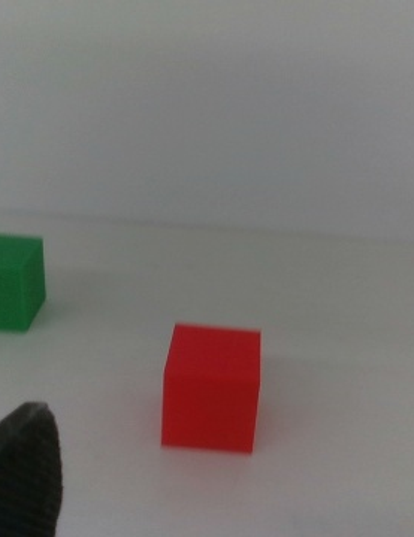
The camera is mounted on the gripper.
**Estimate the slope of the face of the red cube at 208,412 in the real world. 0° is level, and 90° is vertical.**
85 degrees.

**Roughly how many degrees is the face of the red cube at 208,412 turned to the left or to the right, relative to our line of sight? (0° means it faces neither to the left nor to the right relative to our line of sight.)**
6 degrees left.

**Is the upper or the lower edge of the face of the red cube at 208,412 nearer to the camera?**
Upper.

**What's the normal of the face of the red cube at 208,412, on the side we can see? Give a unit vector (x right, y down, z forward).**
(-0.07, 0.53, -0.84)

